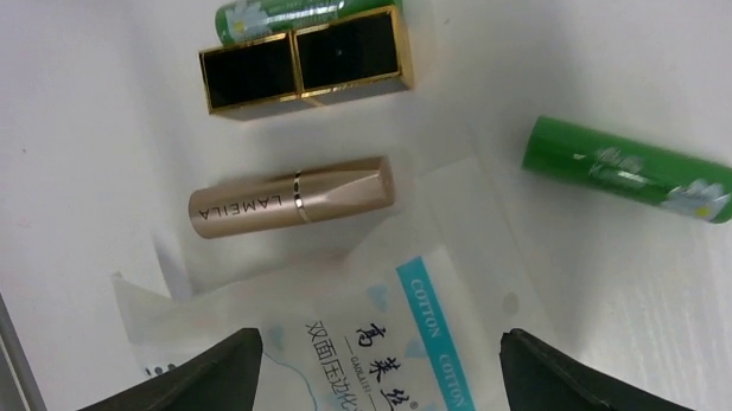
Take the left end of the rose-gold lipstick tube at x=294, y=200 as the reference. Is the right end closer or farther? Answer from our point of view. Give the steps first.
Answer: Ends: right x=392, y=178; left x=191, y=222
Axis, left to right (right, down, forward): [0.94, -0.19, -0.28]
Result: Closer
